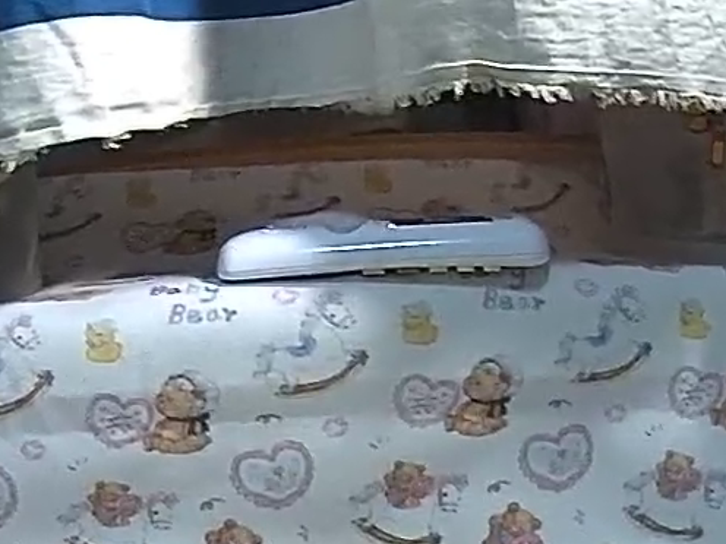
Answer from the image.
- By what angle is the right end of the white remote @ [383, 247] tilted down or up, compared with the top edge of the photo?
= 1 deg up
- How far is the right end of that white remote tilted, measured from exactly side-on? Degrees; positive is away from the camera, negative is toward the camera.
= 0
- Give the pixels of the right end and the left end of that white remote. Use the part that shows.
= [551, 247] and [215, 254]
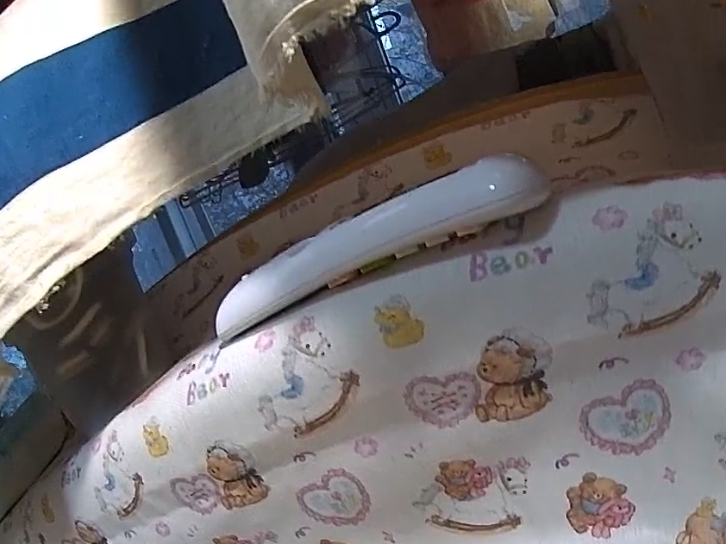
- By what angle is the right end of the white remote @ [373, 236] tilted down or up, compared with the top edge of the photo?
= 24 deg up
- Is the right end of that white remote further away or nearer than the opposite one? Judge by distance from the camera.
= Nearer
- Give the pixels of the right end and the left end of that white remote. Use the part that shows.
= [546, 174] and [212, 325]
